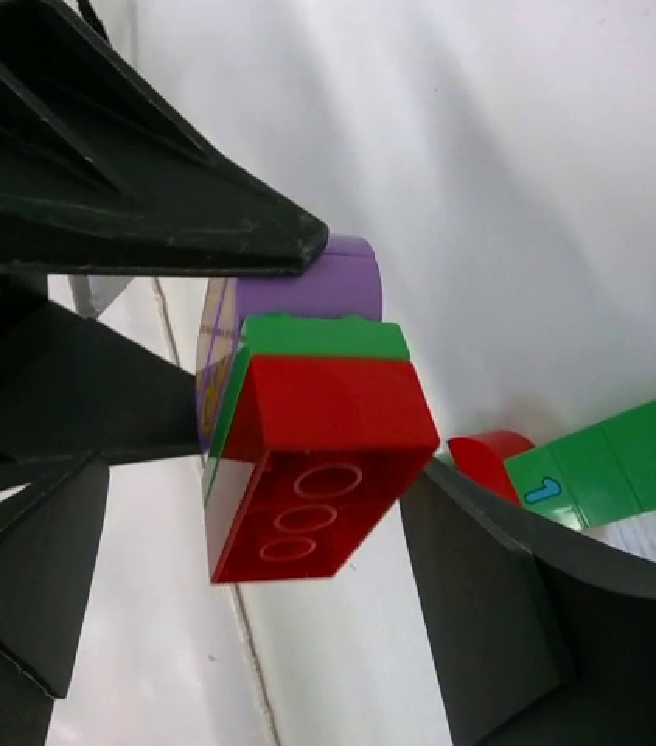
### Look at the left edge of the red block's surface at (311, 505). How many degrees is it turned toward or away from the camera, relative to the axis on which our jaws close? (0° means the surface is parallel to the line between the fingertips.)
toward by 6°

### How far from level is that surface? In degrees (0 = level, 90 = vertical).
69°

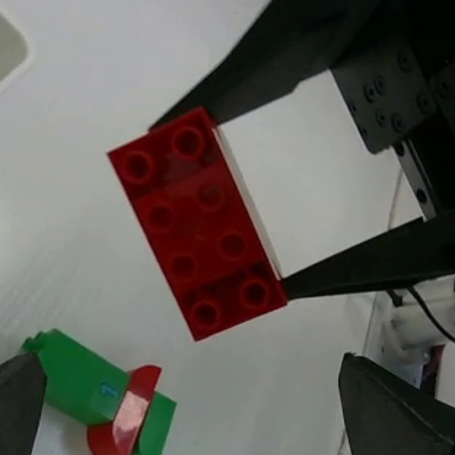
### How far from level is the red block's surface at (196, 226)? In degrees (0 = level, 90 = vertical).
53°

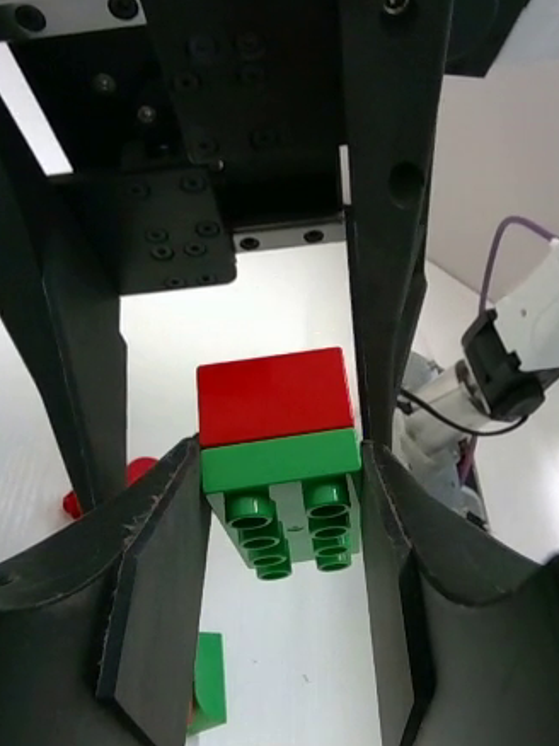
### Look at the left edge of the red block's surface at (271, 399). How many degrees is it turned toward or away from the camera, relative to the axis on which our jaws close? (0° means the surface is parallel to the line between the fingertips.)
away by 3°

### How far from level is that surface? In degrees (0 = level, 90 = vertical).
44°

